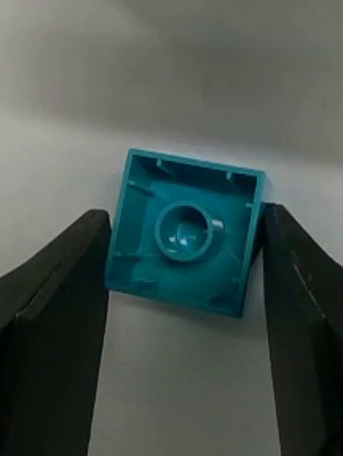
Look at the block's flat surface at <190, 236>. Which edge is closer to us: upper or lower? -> lower
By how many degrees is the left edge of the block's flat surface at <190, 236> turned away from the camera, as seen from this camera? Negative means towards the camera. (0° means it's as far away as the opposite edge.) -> 7
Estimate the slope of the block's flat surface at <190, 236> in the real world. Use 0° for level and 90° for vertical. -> 12°
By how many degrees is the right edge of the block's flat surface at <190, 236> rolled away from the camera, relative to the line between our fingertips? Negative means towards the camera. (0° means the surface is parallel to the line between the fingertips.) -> -4
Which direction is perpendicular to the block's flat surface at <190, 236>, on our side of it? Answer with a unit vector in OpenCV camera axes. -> x=-0.14, y=-0.21, z=-0.97
